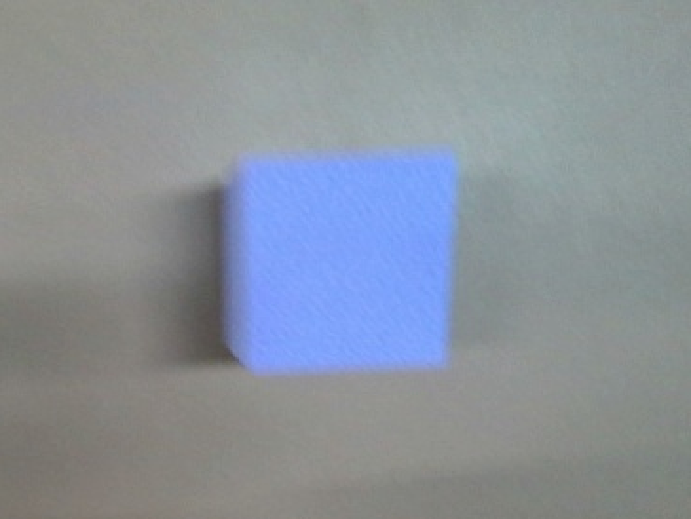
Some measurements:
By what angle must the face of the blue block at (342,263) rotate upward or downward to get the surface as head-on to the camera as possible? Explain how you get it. Normal (right, down, forward): x=0.22, y=0.02, z=-0.98
Result: Turn it 1 deg upward
